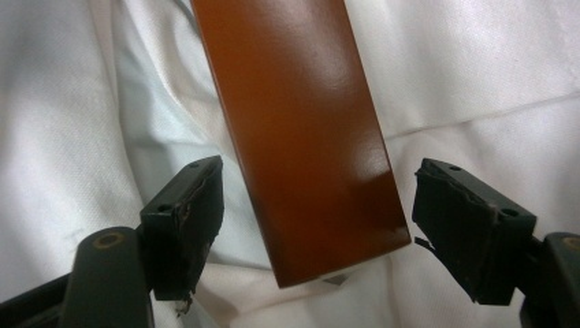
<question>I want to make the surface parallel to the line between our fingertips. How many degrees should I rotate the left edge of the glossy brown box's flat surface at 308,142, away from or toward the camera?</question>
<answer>turn it 4° away from the camera</answer>
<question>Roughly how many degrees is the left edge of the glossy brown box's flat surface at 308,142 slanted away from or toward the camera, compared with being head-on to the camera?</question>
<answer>8° toward</answer>
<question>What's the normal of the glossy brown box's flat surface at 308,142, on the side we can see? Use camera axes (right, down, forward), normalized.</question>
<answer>[0.07, 0.07, -1.00]</answer>
